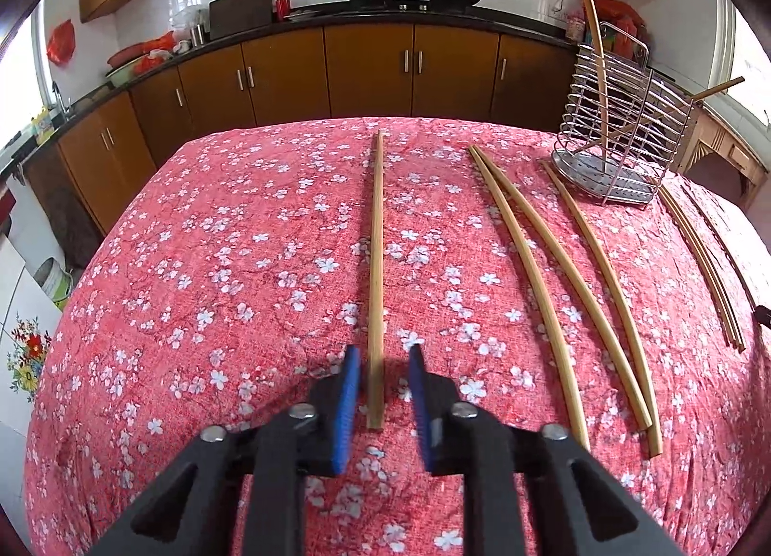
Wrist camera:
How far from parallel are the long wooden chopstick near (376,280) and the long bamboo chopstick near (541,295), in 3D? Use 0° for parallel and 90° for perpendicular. 1°
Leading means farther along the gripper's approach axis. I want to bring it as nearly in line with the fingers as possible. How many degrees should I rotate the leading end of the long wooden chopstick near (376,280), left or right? 0°
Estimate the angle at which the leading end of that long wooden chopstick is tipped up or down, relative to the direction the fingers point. 36° up
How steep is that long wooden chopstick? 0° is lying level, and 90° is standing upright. 0°
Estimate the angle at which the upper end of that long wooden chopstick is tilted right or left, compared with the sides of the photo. 1° right
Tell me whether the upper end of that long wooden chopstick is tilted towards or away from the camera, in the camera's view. Away from the camera
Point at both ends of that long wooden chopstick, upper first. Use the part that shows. (379,130) and (375,429)
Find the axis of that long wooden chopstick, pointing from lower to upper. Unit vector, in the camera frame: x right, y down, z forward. (-0.01, -0.78, 0.63)
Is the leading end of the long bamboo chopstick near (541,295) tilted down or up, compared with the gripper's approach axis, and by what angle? 36° up
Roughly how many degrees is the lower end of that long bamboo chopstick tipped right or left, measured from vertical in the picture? 20° right
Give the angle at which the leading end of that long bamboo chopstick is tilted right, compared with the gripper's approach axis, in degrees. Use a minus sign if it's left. -1
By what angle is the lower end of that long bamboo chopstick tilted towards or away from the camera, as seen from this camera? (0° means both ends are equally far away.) 40° towards the camera
